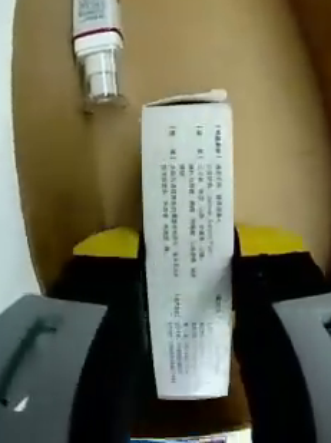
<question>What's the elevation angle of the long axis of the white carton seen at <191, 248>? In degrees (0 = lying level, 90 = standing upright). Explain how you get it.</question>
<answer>Ends: upper <182, 92>; lower <200, 399>
Axis, lower to upper (right, down, forward): (-0.05, -0.98, -0.19)
Up: (-0.10, 0.16, -0.98)
Result: 2°.</answer>
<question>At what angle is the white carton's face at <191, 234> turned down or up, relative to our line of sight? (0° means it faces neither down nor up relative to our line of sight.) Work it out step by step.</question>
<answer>Normal (right, down, forward): (-0.04, 0.19, -0.98)
Result: Down by 14°.</answer>
